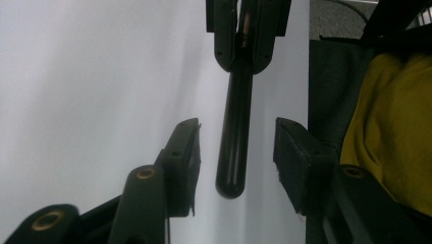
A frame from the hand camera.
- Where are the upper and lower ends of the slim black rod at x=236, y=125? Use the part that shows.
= x=243, y=52 and x=228, y=197
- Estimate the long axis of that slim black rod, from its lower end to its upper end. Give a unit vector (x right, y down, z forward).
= (0.13, -0.87, 0.47)
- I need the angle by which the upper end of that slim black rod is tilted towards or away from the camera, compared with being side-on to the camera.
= Away by 31°.
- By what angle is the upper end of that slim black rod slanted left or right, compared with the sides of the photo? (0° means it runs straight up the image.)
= Right by 6°.
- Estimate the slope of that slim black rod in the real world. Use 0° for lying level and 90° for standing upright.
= 9°.
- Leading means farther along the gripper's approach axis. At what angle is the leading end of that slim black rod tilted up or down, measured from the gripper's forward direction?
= Up by 44°.
